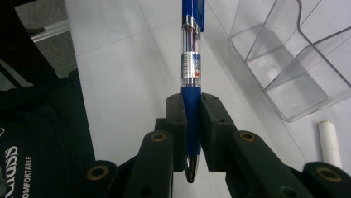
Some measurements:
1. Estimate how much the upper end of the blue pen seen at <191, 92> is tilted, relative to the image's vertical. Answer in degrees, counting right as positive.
0
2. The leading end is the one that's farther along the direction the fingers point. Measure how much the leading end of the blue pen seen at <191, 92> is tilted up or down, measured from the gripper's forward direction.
Up by 75°
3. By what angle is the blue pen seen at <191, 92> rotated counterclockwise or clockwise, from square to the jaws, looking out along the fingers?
Counterclockwise by 1°
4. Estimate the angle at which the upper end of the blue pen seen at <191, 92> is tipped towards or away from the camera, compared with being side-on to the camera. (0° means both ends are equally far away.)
Towards the camera by 1°
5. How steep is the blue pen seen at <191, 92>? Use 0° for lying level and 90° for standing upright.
23°
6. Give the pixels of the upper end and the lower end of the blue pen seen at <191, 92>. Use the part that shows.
<191, 0> and <192, 182>
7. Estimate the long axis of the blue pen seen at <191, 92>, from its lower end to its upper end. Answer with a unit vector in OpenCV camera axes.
[-0.01, -1.00, -0.04]
